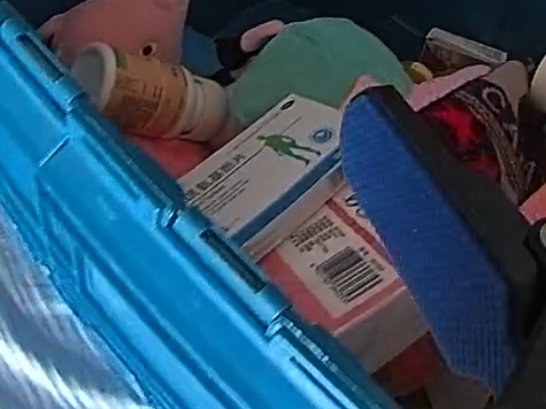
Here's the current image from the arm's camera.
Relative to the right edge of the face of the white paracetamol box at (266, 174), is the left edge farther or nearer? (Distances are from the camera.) farther
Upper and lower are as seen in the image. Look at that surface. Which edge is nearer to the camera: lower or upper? the lower edge
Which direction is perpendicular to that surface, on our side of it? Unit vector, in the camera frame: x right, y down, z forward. (-0.22, -0.71, -0.67)
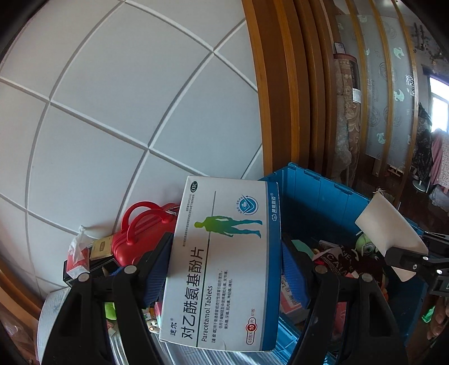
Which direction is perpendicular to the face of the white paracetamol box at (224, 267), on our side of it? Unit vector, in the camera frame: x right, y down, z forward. (0.02, -0.56, -0.82)
